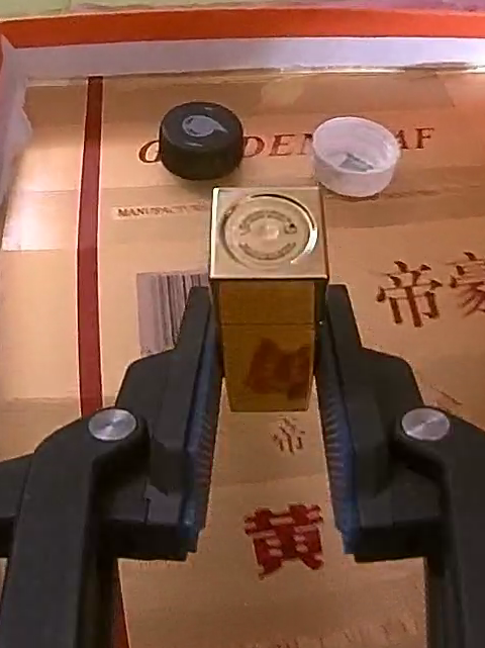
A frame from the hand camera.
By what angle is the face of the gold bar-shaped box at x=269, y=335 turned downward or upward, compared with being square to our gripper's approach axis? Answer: 27 deg downward
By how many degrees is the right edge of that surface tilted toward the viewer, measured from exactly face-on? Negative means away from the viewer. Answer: 4
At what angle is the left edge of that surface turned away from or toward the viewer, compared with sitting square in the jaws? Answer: 2 deg away from the viewer
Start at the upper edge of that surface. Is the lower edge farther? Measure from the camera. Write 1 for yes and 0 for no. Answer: 1
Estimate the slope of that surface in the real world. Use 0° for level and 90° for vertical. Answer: 85 deg
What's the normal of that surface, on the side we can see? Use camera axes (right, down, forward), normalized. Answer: [-0.06, 0.86, -0.51]
